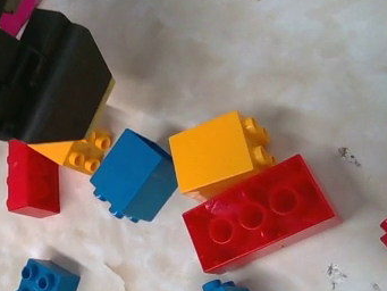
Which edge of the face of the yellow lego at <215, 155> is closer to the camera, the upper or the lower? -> The lower edge
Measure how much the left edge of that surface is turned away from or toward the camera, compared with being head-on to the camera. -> Away from the camera by 24 degrees
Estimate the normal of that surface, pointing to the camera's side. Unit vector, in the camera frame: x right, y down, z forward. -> (-0.44, -0.27, -0.86)
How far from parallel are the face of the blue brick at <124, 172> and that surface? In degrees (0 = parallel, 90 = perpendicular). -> 1 degree
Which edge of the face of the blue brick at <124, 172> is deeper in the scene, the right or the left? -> The left edge
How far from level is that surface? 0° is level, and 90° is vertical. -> 1 degree
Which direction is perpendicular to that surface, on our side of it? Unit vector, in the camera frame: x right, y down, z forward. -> (-0.43, -0.26, -0.86)
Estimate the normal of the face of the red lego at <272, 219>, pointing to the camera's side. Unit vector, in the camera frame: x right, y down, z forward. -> (-0.43, -0.27, -0.86)
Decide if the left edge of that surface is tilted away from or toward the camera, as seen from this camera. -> Away from the camera
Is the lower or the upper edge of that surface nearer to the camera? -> The lower edge
